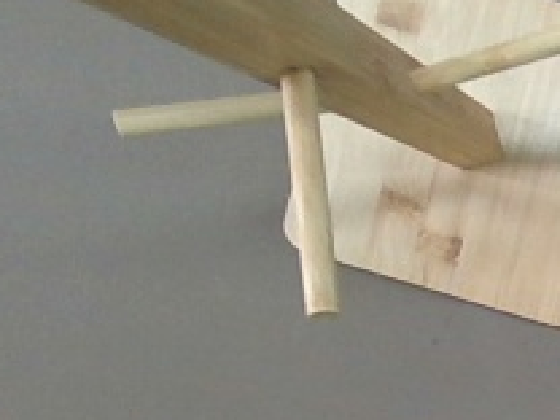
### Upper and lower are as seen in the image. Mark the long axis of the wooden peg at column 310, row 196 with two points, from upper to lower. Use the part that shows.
column 296, row 70 and column 324, row 315

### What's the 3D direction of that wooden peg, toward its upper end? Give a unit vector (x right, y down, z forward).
(-0.05, -0.89, 0.46)

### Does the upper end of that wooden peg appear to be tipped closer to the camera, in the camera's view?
No

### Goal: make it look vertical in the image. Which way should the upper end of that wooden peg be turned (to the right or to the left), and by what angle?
Turn it 7° to the right

